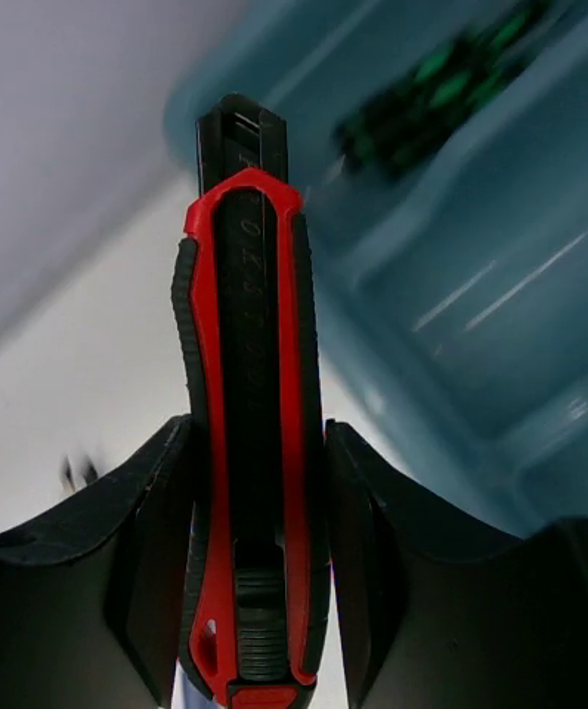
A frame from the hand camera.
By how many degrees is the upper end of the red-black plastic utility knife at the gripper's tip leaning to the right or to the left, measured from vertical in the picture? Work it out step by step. Ends: upper column 239, row 96; lower column 261, row 708
Result: 2° to the left
